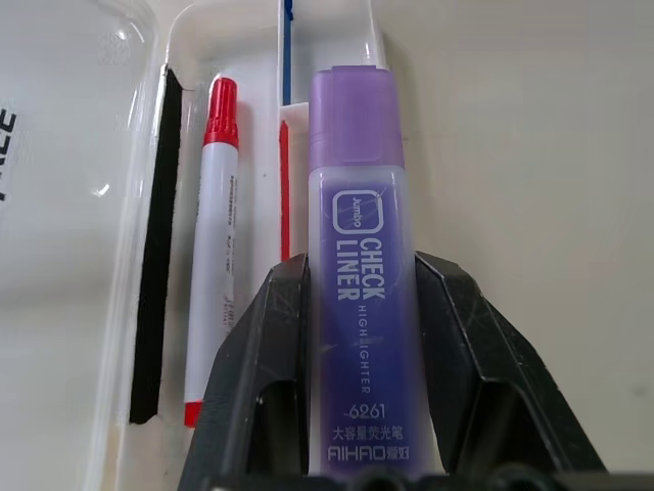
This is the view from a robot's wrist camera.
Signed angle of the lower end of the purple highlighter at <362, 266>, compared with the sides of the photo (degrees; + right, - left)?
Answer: 4
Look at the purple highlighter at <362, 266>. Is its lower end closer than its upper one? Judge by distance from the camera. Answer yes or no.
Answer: yes
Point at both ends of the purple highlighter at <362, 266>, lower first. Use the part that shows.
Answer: <374, 478> and <349, 65>
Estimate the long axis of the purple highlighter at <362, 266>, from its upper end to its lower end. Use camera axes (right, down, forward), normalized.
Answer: (0.03, 0.94, -0.34)
